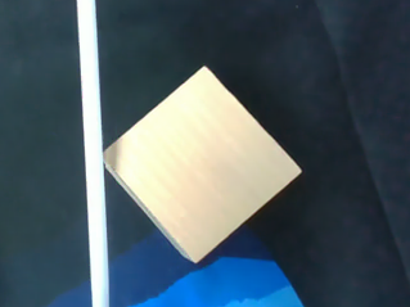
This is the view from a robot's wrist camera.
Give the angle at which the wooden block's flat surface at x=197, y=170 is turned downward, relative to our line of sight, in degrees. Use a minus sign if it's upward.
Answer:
-6
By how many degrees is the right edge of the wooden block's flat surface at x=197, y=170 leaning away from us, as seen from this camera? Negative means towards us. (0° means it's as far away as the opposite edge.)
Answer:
6
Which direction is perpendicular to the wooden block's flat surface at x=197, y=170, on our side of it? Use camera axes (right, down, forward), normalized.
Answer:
[0.12, -0.14, -0.98]
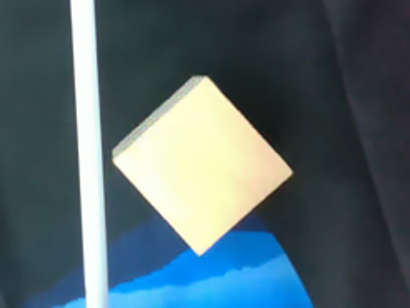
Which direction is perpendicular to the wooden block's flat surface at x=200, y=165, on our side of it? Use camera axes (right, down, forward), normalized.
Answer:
[0.12, 0.09, -0.99]
